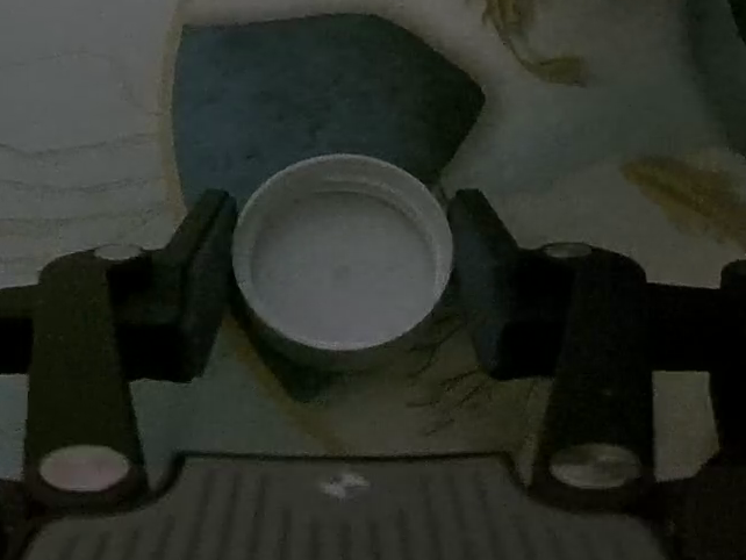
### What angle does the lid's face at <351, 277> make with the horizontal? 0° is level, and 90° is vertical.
6 degrees.

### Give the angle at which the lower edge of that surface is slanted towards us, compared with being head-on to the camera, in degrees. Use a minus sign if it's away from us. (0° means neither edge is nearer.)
20

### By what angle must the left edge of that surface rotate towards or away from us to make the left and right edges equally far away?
Turn it towards us by 3 degrees.

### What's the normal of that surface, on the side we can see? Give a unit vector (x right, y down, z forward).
(-0.03, -0.34, -0.94)

